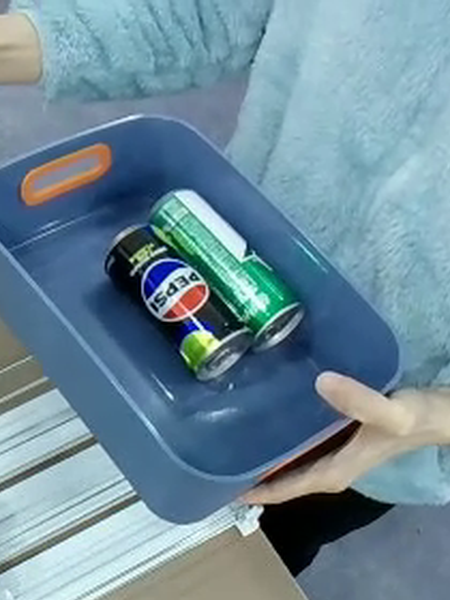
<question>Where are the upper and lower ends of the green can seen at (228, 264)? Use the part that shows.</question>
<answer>(163, 196) and (292, 334)</answer>
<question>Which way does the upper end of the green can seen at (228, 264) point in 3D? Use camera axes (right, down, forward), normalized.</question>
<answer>x=-0.63, y=-0.71, z=0.33</answer>
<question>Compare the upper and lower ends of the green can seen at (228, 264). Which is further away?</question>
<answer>upper</answer>
